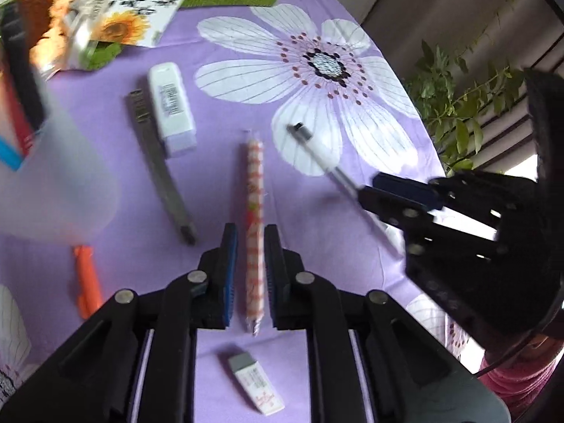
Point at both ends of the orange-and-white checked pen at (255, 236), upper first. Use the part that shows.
(255, 136) and (255, 335)
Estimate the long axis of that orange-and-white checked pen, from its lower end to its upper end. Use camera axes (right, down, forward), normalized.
(-0.03, -0.98, 0.20)
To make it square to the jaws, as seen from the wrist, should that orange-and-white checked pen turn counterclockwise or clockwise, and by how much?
0 degrees
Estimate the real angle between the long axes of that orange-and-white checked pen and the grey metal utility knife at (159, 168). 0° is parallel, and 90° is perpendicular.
28 degrees
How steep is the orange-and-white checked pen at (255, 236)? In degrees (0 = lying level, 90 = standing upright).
0 degrees
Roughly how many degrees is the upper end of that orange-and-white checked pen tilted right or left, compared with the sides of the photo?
0 degrees
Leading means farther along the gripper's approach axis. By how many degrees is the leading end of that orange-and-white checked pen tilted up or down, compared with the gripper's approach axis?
53 degrees up
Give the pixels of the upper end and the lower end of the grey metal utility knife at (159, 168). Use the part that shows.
(134, 90) and (191, 245)
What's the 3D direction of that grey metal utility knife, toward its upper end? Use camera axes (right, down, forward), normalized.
(-0.45, -0.89, -0.01)
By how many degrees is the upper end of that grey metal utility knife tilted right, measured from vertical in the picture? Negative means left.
-20
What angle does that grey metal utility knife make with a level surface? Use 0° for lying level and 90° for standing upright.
3 degrees
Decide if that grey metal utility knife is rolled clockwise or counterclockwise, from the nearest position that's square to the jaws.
Counterclockwise
